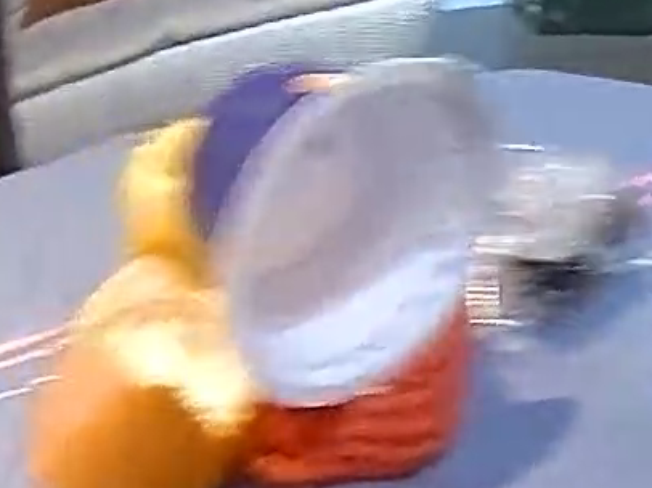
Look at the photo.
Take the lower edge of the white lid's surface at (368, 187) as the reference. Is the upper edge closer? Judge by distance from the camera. Yep
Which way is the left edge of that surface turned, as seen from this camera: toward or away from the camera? Toward
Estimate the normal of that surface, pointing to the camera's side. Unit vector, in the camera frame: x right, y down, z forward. [0.41, 0.48, -0.78]
